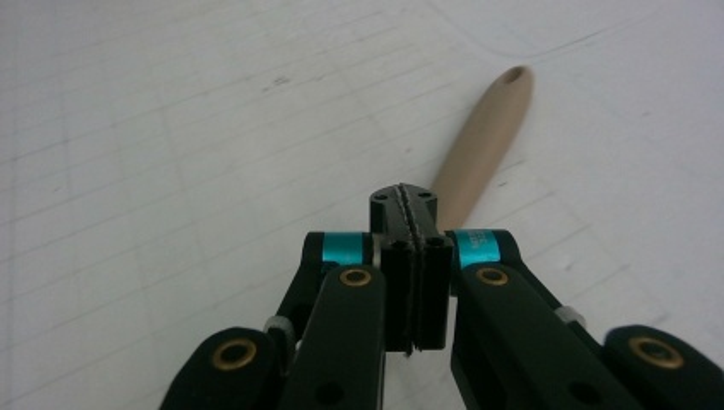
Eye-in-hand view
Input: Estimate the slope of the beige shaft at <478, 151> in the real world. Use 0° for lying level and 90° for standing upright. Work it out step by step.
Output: Ends: upper <525, 67>; lower <435, 226>
Axis, lower to upper (right, down, forward): x=0.52, y=-0.76, z=0.39
Up: x=-0.04, y=-0.53, z=-0.85
Result: 3°
